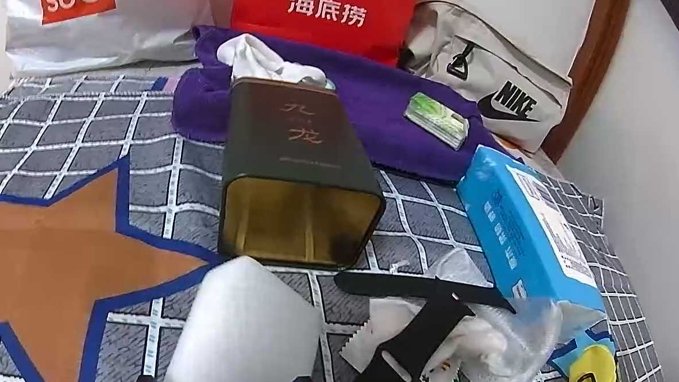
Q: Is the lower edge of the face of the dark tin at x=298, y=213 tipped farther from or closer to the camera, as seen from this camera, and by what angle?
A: 45 degrees farther
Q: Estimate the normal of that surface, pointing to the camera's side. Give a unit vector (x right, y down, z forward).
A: (0.16, 0.66, -0.74)
